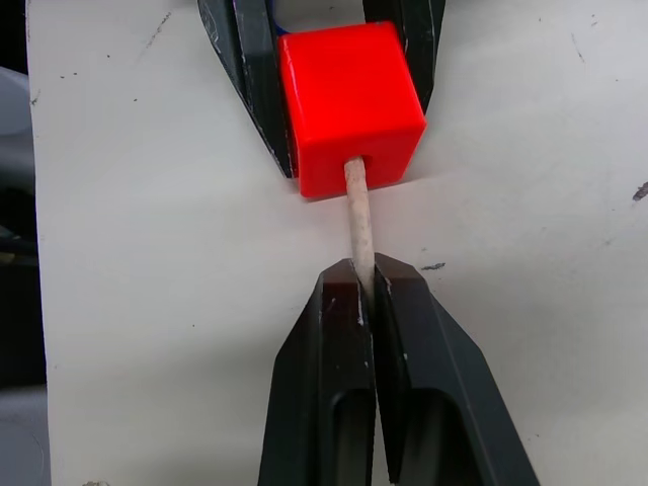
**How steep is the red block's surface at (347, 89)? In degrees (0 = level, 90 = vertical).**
6°

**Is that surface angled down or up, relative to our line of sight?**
up

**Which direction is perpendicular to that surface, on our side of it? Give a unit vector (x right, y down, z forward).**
(0.04, -0.32, -0.95)

